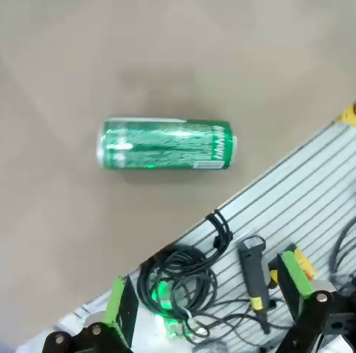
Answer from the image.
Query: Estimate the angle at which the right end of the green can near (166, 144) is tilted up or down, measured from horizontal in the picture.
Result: down by 2°
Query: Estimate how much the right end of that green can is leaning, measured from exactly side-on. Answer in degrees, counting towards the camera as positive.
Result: -9
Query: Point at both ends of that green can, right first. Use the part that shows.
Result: (236, 147) and (96, 143)
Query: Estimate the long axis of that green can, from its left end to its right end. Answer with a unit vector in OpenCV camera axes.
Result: x=0.98, y=0.01, z=0.19
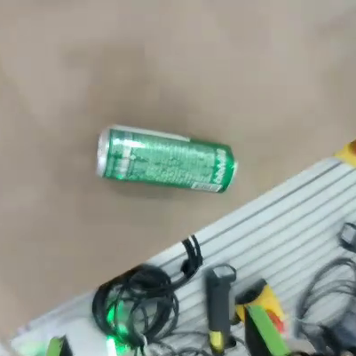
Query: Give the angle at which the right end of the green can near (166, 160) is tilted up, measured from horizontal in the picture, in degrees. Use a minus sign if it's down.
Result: -11
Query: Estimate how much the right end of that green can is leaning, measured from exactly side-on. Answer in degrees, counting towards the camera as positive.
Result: -18
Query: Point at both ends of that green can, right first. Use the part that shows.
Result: (235, 174) and (97, 149)
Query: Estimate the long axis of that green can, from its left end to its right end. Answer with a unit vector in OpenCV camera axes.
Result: x=0.93, y=0.16, z=0.33
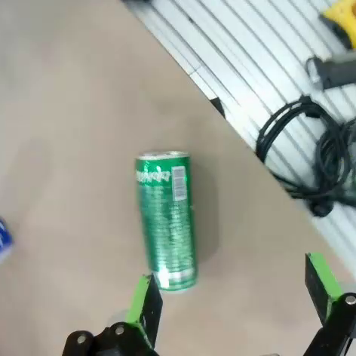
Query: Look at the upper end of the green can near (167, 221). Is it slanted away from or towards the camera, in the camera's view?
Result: towards the camera
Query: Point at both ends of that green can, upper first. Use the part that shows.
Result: (160, 151) and (176, 290)
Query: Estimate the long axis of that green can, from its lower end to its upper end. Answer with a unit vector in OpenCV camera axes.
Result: x=-0.08, y=-0.99, z=-0.14
